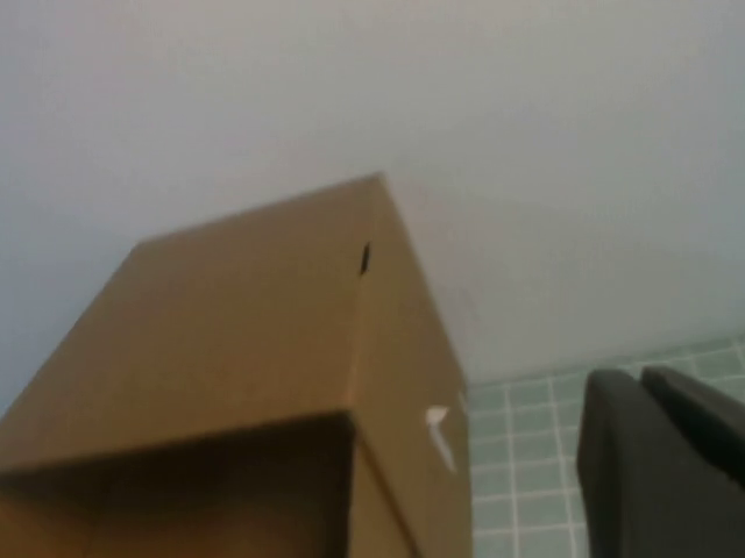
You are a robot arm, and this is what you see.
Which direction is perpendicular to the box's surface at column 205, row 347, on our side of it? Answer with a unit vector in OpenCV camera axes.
[-0.33, -0.81, -0.48]
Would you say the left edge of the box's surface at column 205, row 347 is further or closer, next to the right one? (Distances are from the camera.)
Further.
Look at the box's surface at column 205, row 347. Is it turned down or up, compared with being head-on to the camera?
Up.
